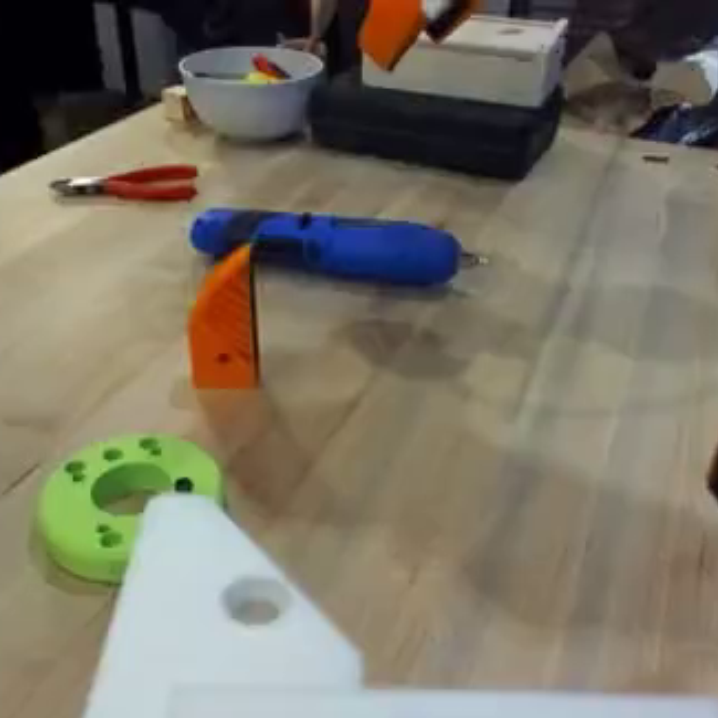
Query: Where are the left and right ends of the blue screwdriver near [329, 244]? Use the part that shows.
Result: [191, 221] and [463, 267]
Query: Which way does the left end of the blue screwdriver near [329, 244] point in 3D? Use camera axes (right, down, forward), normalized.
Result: [-0.95, -0.19, 0.24]
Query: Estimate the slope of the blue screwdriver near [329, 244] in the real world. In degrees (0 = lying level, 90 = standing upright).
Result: 0°
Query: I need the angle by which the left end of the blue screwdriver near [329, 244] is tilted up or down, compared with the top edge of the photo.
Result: up by 10°
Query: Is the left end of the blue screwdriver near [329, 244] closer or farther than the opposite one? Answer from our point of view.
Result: farther
